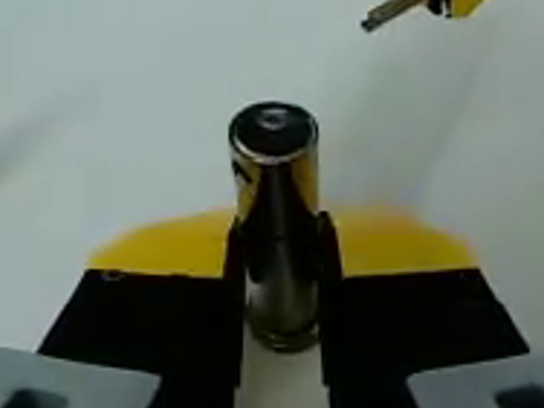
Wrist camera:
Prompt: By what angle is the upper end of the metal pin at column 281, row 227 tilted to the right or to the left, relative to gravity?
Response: to the right by 2°

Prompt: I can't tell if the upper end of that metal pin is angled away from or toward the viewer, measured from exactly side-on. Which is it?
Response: toward the viewer

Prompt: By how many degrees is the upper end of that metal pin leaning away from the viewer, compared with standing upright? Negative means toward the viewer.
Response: 3

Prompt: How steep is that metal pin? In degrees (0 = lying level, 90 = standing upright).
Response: 87°

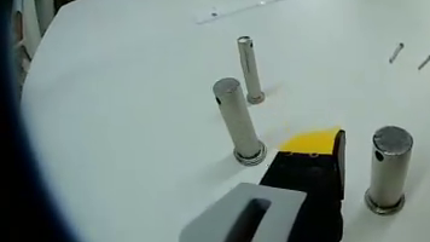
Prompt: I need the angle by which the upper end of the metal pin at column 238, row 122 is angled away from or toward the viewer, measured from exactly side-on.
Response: toward the viewer by 42°

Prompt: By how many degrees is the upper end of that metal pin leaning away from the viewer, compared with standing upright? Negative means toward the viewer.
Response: 1

